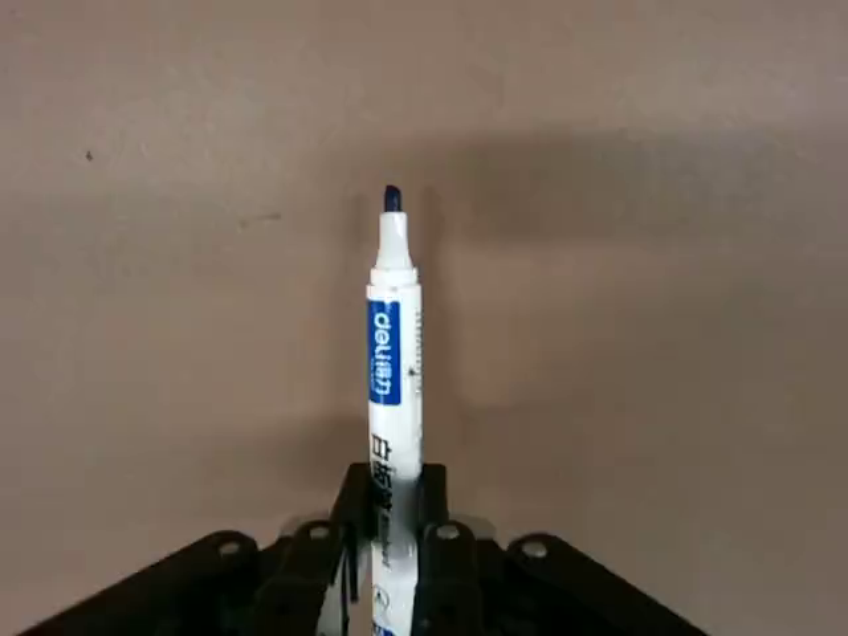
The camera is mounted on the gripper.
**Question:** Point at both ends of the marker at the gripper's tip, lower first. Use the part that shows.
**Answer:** (394, 635) and (394, 186)

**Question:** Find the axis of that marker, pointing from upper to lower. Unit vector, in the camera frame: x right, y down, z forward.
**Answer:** [-0.01, 0.99, 0.12]

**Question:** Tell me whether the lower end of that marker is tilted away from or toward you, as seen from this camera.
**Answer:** away

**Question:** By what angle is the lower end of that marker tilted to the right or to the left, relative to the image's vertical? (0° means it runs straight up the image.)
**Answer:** 0 degrees

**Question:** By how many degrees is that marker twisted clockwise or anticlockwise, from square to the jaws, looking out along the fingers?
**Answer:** clockwise by 1 degree

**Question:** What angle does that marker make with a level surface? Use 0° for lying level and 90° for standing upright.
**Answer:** 8 degrees

